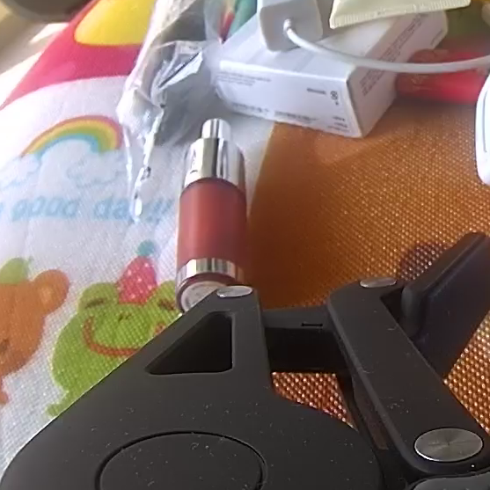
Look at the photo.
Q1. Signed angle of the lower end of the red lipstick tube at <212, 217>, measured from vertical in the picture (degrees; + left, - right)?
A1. 3

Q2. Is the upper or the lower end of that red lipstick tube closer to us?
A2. Lower

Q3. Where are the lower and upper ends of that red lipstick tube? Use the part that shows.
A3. <210, 315> and <220, 119>

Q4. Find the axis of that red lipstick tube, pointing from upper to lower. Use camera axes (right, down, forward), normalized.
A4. (-0.01, 0.74, -0.67)

